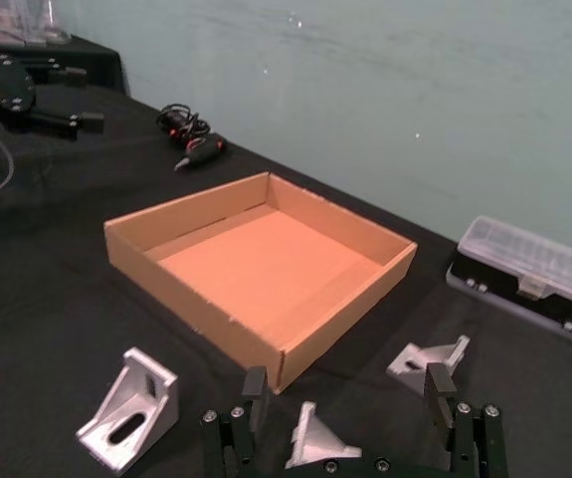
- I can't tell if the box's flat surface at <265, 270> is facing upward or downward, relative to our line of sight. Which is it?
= Upward.
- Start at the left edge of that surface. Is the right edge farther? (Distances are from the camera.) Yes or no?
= Yes.
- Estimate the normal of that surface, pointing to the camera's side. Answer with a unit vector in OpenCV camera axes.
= (0.14, -0.84, -0.52)
